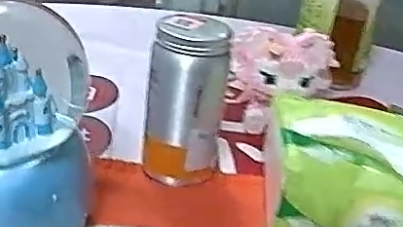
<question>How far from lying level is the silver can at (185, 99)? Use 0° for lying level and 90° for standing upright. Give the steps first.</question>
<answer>Ends: lower (178, 184); upper (193, 14)
Axis, upper to lower (right, down, forward): (-0.10, 0.92, 0.39)
Up: (0.13, -0.83, -0.54)
Result: 80 degrees</answer>
